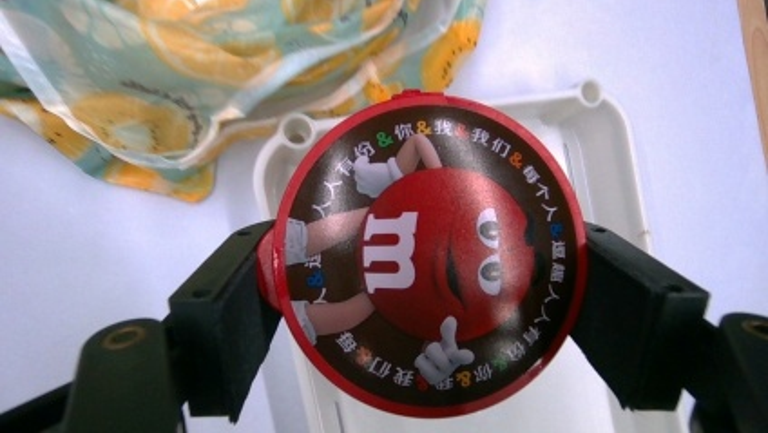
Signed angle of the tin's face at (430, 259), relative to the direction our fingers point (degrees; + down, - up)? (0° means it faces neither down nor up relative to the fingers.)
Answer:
-17
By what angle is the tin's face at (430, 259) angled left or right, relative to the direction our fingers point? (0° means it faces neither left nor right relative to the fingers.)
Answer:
3° right.
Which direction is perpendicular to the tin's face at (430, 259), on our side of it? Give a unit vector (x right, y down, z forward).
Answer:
x=0.05, y=0.03, z=-1.00
